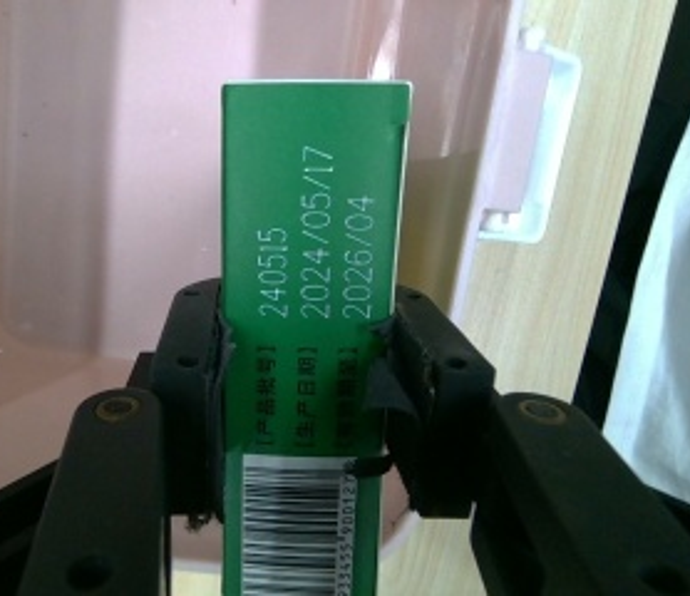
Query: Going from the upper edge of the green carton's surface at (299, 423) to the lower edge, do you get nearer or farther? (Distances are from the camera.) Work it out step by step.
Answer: Normal (right, down, forward): (0.11, 0.10, -0.99)
Result: farther
